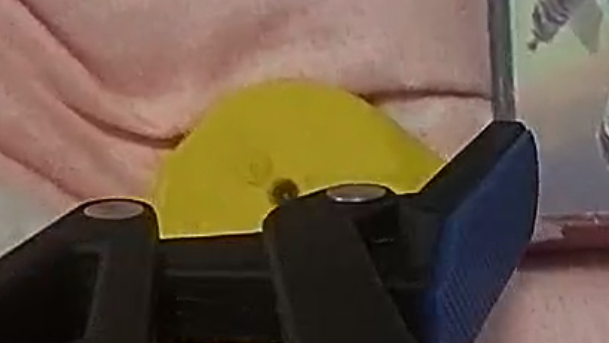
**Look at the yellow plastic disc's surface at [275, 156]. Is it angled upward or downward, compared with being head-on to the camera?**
Up.

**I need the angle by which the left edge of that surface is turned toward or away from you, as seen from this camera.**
Away by 7 degrees.

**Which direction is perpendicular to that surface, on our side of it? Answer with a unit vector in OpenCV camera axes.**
[-0.10, -0.25, -0.96]

